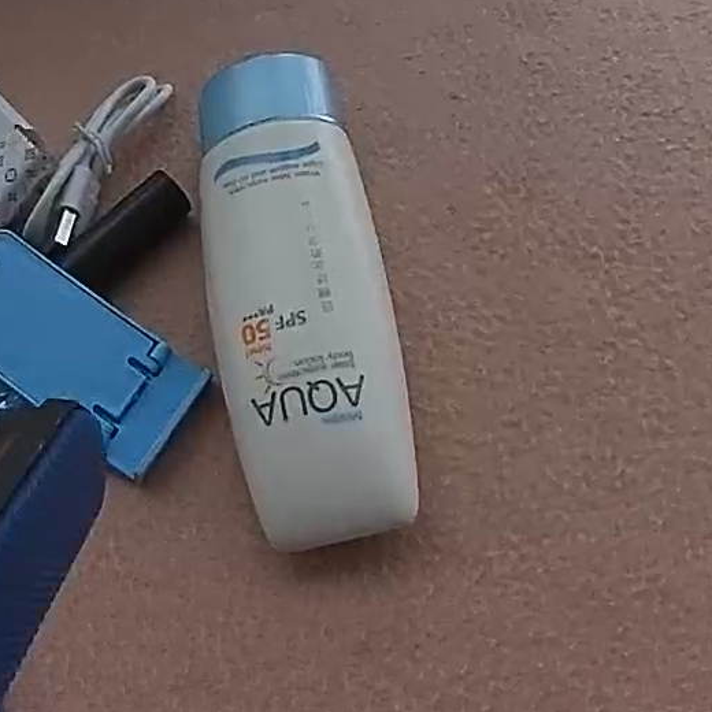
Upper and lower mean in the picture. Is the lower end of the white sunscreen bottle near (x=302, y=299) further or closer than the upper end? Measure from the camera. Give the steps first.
Ends: lower (x=349, y=541); upper (x=262, y=55)
Axis, upper to lower (right, down, forward): x=0.19, y=0.90, z=-0.38
Result: closer
